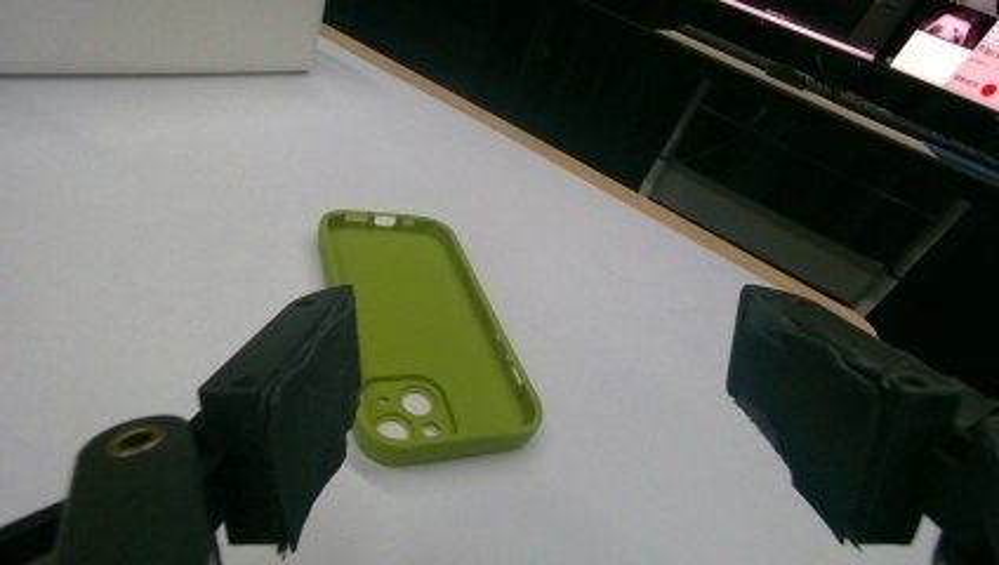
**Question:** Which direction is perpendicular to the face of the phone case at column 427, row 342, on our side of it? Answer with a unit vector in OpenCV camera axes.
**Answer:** [0.32, -0.76, -0.57]

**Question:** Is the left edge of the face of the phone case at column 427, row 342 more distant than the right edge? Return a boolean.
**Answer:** False

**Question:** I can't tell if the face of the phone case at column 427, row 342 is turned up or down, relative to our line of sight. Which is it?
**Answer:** Up.

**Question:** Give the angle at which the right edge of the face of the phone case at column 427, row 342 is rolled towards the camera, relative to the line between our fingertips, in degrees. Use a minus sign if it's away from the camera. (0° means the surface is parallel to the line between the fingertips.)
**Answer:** -18

